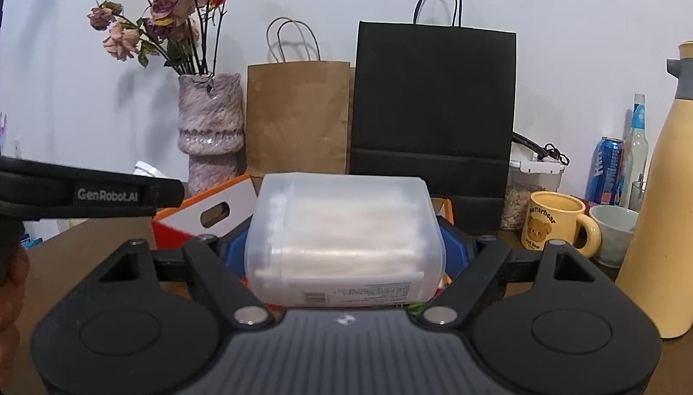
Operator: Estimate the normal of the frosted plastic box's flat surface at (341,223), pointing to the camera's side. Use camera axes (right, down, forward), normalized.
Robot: x=0.07, y=-0.73, z=-0.68
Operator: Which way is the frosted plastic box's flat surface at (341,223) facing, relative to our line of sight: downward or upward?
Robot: up
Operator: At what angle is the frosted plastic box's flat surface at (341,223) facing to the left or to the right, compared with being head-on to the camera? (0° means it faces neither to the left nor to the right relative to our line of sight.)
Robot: right by 5°
